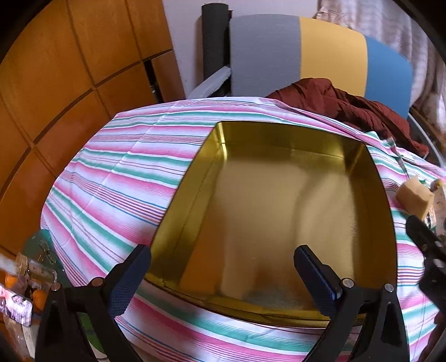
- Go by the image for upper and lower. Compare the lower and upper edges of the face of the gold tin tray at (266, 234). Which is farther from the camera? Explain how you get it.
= Normal (right, down, forward): [-0.11, -0.64, -0.76]
Result: Upper
